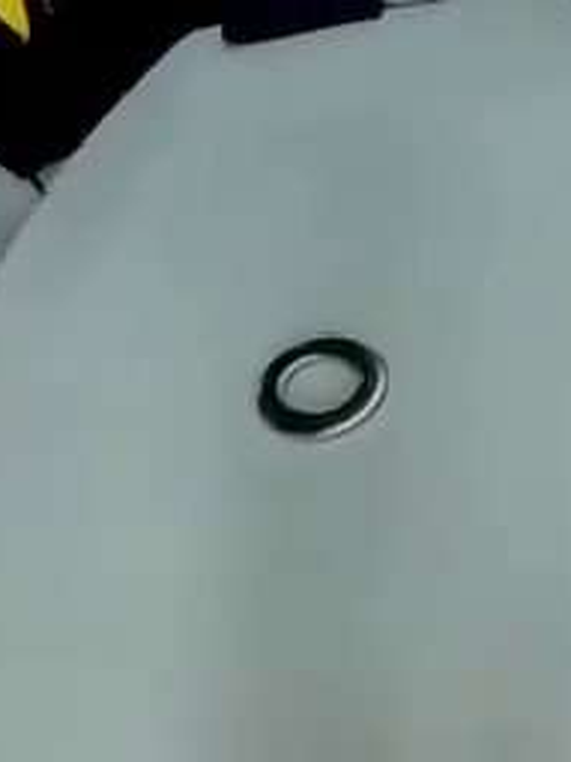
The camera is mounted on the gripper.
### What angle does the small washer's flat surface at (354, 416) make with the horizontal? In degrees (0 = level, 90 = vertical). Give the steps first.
Normal (right, down, forward): [-0.22, -0.64, -0.74]
Up: [-0.22, -0.64, -0.74]
Result: 0 deg

